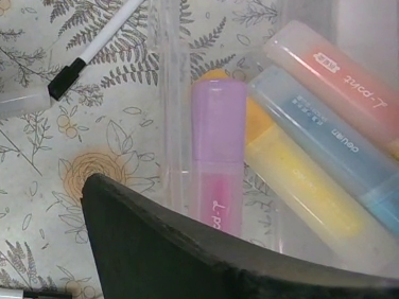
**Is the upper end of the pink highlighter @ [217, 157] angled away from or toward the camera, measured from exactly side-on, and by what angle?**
7 degrees toward.

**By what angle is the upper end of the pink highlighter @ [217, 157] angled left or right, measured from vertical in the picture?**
2 degrees right.

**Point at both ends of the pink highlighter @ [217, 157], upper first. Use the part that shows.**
[220, 80] and [214, 234]

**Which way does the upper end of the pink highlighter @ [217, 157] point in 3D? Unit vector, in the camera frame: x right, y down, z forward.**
x=0.04, y=-0.99, z=-0.10

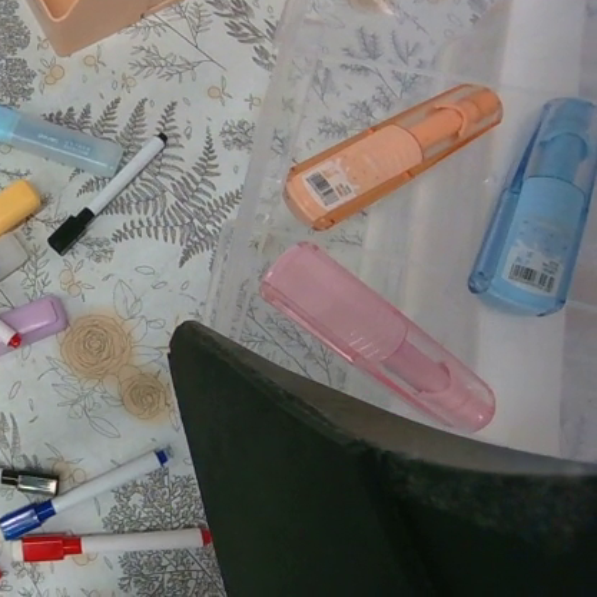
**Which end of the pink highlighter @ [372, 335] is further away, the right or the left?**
Right.

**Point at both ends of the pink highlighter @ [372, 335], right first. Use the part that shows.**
[486, 424] and [276, 260]

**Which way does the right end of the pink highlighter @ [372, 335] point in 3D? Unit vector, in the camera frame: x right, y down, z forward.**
x=0.75, y=0.65, z=0.09

